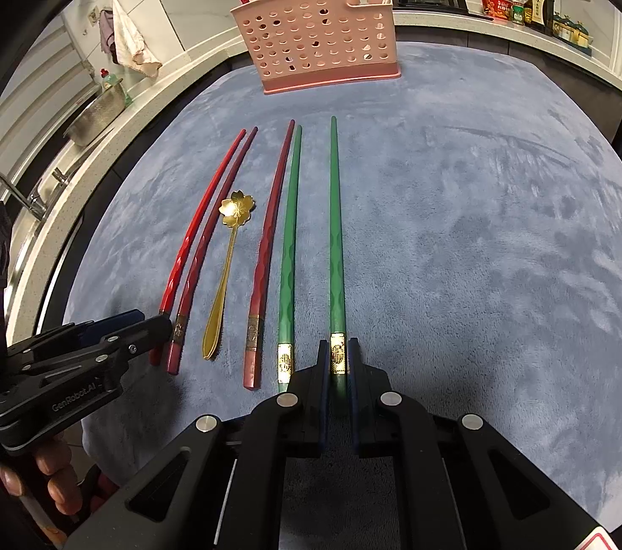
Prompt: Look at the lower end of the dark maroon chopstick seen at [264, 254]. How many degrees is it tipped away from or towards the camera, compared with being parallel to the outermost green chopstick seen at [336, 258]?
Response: 0 deg.

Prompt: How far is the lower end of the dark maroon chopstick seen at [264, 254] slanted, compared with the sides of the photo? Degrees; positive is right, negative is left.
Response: -9

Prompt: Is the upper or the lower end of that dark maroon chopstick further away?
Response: The upper end.

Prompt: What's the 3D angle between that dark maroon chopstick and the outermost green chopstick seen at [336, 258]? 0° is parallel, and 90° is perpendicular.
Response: 1 deg.

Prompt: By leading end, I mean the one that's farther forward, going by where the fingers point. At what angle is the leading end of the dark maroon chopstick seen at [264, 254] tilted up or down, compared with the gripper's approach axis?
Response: Up by 49 deg.

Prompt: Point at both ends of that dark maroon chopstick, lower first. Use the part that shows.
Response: [251, 390] and [293, 120]

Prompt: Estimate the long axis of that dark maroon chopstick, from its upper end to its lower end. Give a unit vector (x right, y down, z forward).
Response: (-0.04, 0.88, -0.47)

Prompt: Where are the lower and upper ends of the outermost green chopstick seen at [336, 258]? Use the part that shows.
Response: [339, 401] and [333, 116]

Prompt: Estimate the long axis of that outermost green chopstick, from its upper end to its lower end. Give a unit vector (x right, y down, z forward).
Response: (-0.03, 0.88, -0.47)

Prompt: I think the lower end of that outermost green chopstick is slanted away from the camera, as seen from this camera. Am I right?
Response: No.

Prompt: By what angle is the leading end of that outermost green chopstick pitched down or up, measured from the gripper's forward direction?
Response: Up by 49 deg.

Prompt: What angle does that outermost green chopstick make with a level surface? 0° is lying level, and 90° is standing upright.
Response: 1 deg.

